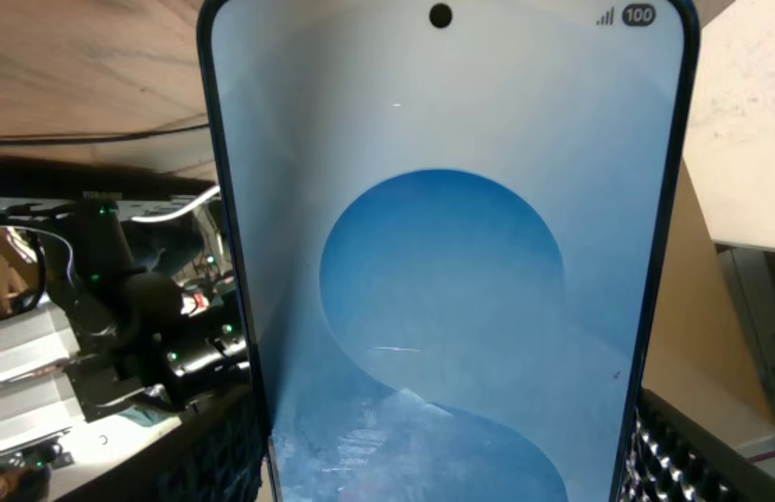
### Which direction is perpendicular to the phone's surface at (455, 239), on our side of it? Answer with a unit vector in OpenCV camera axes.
[-0.16, 0.30, -0.94]

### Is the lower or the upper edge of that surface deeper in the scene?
The lower edge.

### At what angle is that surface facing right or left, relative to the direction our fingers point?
2 deg left.

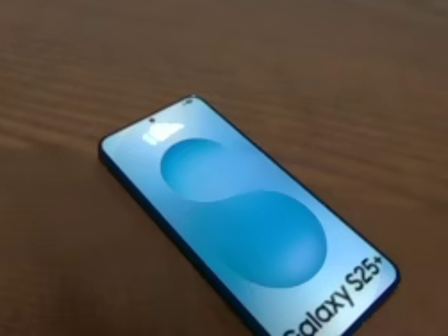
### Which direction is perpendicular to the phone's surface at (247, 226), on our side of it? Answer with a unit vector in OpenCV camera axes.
[0.12, -0.67, -0.73]

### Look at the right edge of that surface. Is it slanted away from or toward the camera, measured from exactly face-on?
Away from the camera.

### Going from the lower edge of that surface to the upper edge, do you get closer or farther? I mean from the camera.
Farther.

